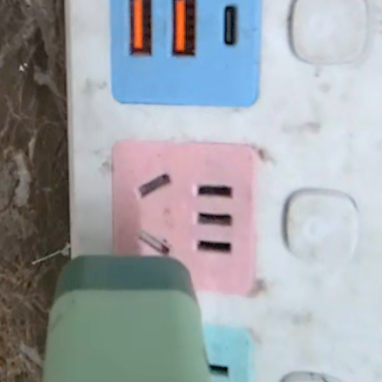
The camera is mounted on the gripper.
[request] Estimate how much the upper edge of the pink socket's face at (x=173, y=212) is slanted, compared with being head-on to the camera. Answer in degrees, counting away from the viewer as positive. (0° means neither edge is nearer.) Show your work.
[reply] Normal (right, down, forward): [-0.11, 0.31, -0.95]
Result: -20
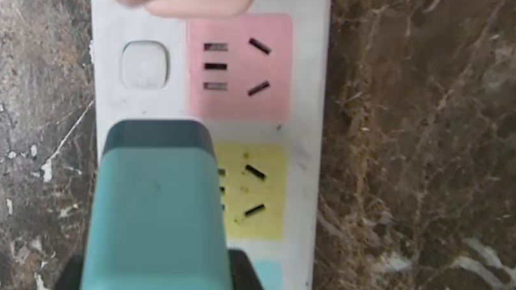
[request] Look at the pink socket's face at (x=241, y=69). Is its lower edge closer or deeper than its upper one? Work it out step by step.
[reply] Normal (right, down, forward): [0.09, 0.43, -0.90]
Result: Deeper.
